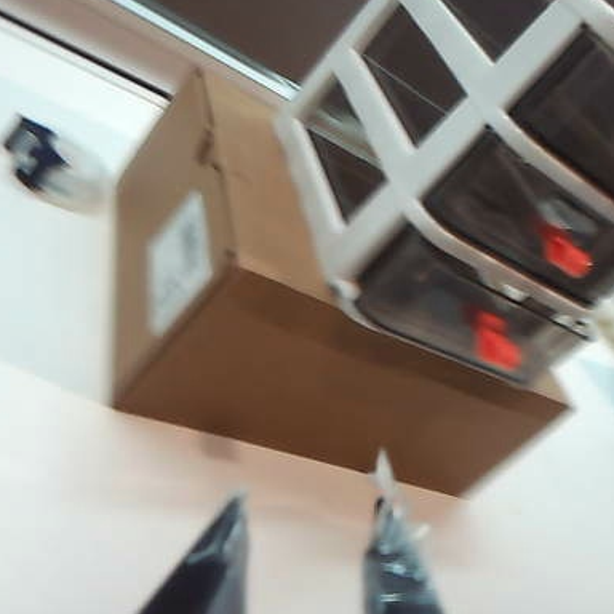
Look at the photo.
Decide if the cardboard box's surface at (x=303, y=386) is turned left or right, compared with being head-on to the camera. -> Right.
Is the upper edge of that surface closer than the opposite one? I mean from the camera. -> Yes.
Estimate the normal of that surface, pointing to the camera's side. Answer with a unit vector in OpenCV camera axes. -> x=0.23, y=0.69, z=-0.68
